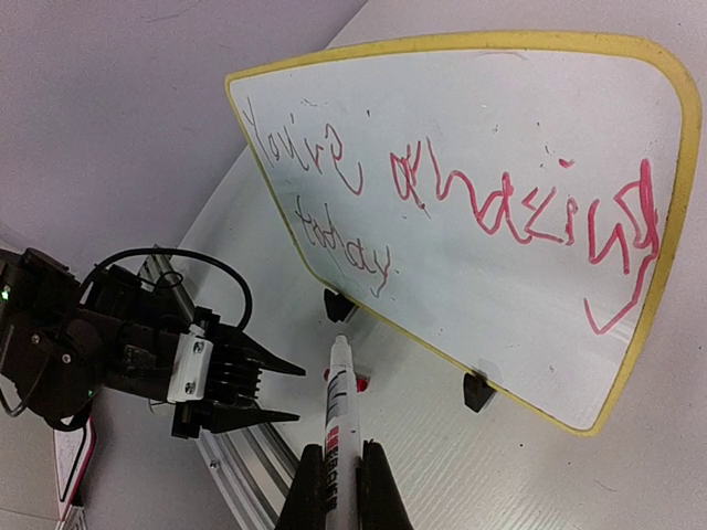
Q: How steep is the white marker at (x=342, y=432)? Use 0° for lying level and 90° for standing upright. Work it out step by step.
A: Ends: lower (x=342, y=529); upper (x=343, y=336)
Axis, upper to lower (right, down, forward): (0.02, 0.24, -0.97)
Up: (-0.56, -0.42, -0.71)
Result: 35 degrees
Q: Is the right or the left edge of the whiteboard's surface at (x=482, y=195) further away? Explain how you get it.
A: Normal (right, down, forward): (-0.72, 0.58, -0.38)
Result: The left edge
